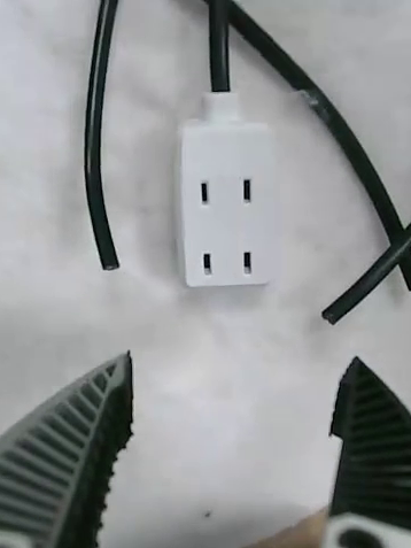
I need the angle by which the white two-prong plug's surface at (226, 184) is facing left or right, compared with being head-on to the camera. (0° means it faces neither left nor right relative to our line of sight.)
6° right
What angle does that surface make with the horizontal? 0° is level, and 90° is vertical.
9°
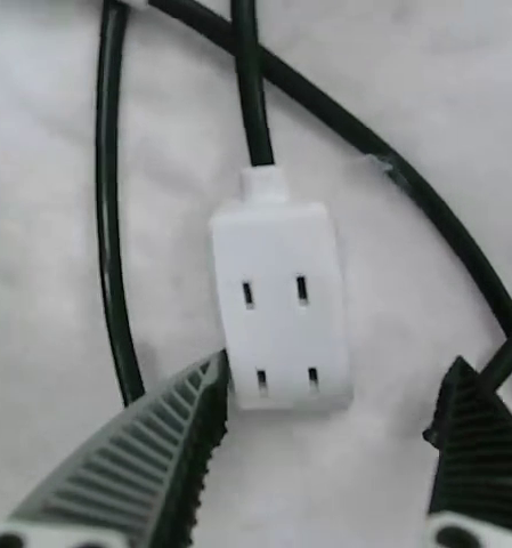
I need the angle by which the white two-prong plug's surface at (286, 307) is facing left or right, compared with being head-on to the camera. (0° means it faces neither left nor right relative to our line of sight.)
3° left
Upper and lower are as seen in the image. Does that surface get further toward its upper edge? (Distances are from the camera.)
no
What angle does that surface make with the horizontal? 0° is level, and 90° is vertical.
2°
